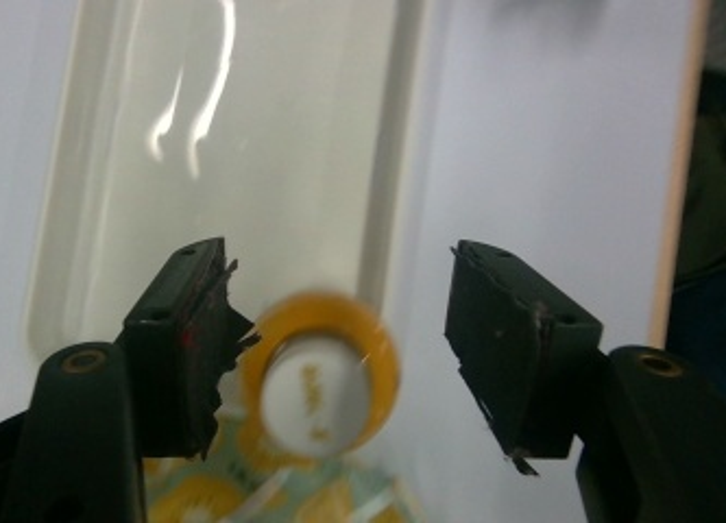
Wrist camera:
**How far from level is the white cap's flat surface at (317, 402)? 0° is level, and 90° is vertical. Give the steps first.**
Normal (right, down, forward): x=0.03, y=-0.07, z=-1.00
Up: x=0.06, y=-0.03, z=-1.00
Result: 3 deg.

